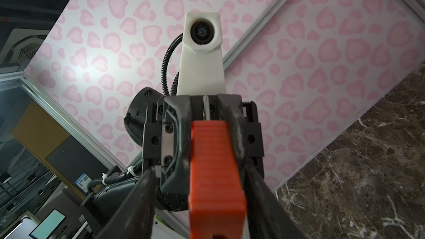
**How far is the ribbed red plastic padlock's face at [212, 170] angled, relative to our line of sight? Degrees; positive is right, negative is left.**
4

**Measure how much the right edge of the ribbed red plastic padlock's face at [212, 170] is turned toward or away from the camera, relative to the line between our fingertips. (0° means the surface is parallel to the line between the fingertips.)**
1 degree away from the camera

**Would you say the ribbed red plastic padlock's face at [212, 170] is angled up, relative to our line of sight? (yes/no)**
yes

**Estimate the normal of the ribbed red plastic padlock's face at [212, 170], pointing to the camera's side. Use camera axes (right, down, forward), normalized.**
x=0.05, y=-0.78, z=-0.62

